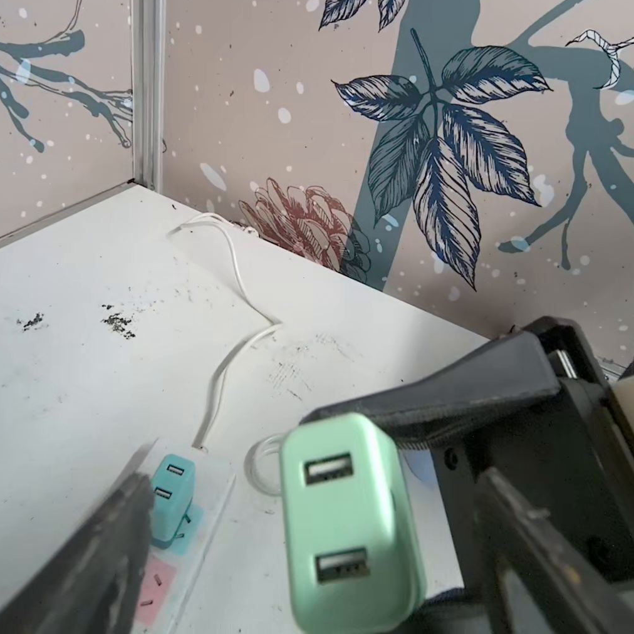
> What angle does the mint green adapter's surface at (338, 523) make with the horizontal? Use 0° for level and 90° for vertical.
39 deg
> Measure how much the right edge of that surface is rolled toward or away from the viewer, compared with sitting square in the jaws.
toward by 14 deg
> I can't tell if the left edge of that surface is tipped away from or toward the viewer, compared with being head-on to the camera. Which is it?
away
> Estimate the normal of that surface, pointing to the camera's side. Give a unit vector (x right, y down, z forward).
x=-0.22, y=-0.32, z=-0.92
